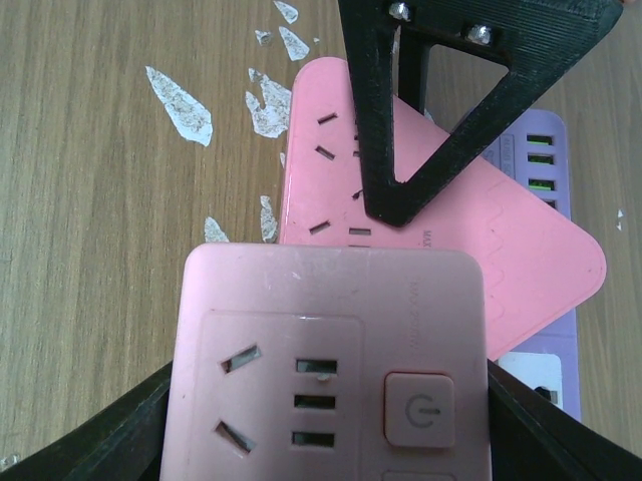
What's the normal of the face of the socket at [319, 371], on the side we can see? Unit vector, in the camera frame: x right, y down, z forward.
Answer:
[-0.04, -0.23, -0.97]
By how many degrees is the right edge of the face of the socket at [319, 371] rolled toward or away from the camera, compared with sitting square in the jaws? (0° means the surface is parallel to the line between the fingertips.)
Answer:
1 deg toward
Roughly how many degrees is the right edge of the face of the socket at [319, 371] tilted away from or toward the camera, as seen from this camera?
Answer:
2 deg toward
